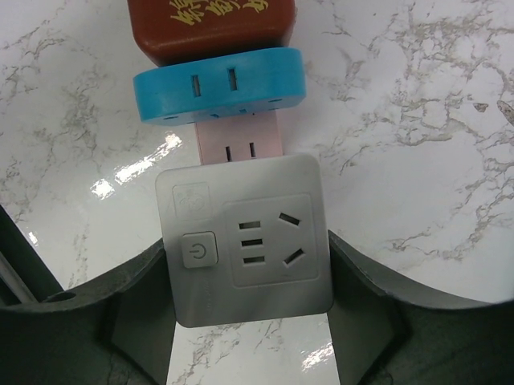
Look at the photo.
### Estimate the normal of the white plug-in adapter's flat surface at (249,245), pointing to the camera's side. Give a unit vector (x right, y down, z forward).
(0.00, 0.09, -1.00)

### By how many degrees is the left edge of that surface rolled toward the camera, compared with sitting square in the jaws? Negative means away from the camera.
0

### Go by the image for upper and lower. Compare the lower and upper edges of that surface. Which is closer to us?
Upper

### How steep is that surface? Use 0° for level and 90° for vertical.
1°

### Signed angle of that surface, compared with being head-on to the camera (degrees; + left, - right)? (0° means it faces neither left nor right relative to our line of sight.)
1

